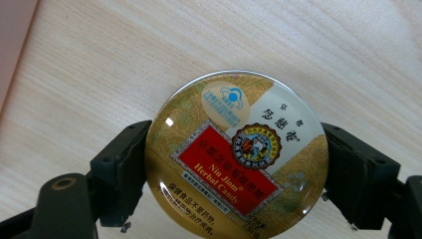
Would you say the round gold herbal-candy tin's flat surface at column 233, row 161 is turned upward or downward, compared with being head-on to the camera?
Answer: downward
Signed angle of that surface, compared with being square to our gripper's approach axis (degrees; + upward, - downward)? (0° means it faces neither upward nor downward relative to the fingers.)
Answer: 6
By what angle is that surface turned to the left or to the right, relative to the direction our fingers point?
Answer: to the left by 3 degrees
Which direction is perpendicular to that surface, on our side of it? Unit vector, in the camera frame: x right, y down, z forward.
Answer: [-0.05, 0.21, -0.98]
